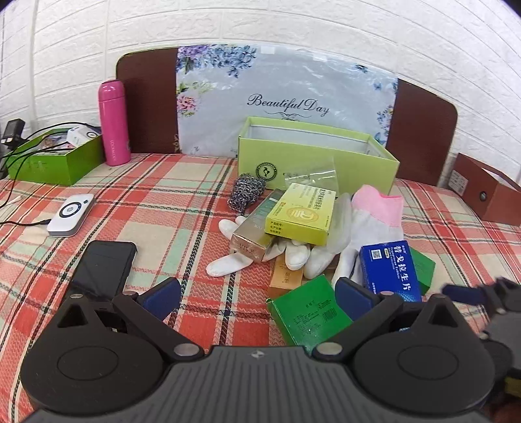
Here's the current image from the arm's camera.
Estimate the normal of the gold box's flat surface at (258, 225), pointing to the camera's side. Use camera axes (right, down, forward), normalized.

(0.27, -0.81, -0.51)

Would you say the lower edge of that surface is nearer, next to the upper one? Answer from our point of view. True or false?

True

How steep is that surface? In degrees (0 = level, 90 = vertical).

11 deg

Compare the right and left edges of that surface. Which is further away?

The right edge

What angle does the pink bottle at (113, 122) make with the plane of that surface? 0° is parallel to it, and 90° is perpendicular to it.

78 deg

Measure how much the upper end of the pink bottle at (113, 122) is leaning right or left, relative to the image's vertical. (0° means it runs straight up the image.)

Left by 6 deg

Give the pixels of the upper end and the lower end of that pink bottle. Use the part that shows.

(111, 79) and (119, 165)

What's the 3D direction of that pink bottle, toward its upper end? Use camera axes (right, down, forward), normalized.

(0.06, -0.86, -0.51)

